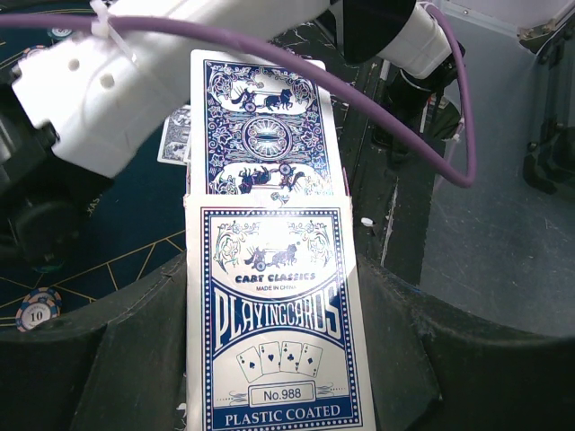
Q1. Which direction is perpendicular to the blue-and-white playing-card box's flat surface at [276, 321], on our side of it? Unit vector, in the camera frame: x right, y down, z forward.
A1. (0.19, -0.29, -0.94)

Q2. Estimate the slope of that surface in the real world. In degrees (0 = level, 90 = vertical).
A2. 4°

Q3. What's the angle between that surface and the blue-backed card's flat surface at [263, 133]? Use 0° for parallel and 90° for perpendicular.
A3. 3°

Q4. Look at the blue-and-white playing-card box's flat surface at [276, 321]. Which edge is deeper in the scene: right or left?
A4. right

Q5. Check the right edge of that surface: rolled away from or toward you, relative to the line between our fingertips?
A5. away

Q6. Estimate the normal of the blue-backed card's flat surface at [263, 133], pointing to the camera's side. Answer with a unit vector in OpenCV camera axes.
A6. (0.22, -0.34, -0.91)

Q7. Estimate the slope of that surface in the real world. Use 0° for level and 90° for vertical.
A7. 3°

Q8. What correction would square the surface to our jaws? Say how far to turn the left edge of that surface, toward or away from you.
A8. turn it away from me by 11°

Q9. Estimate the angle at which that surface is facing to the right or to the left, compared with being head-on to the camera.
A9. right by 11°

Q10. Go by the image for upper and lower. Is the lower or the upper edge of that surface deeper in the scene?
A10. upper

